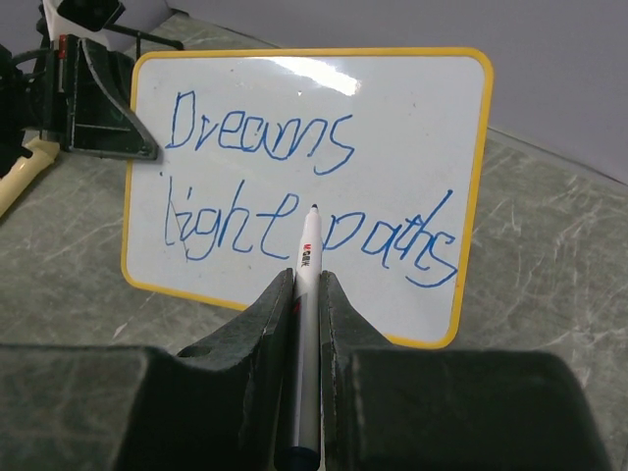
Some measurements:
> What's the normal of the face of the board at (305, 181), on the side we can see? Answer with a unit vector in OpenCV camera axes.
x=-0.31, y=0.03, z=-0.95
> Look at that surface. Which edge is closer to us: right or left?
The right edge.
